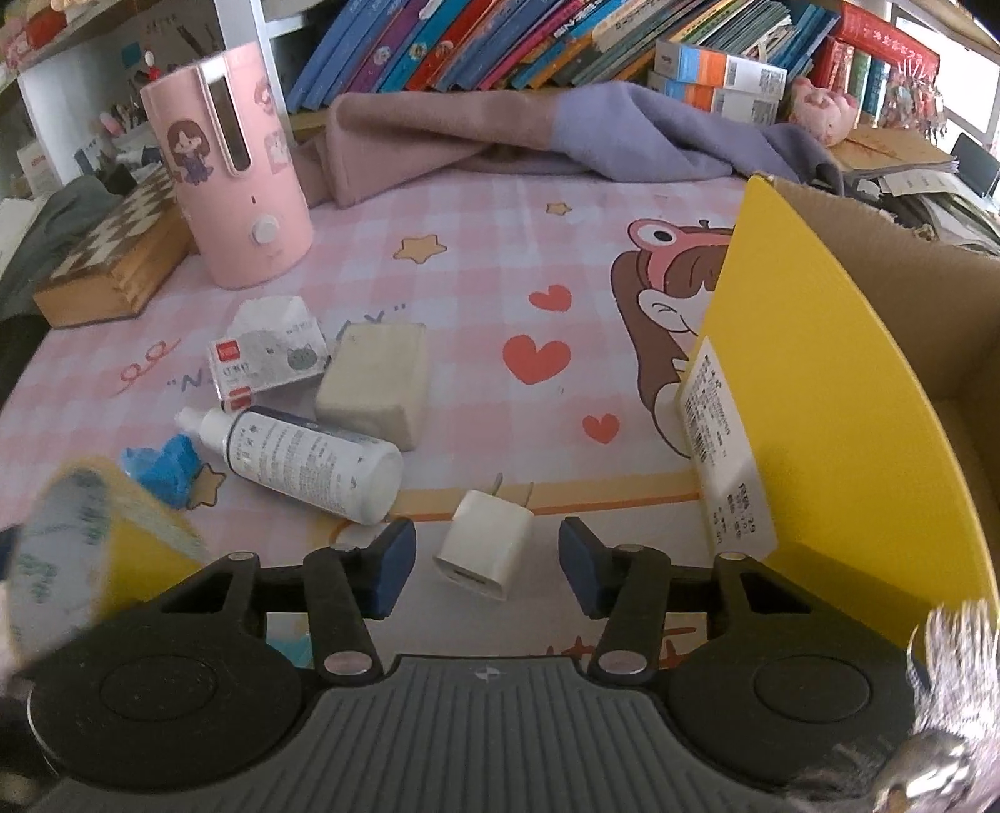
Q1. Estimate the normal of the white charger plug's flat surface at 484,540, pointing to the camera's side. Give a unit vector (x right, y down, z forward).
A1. [-0.08, -0.51, -0.86]

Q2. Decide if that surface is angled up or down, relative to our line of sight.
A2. up

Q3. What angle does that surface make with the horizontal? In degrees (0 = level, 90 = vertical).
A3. 7 degrees

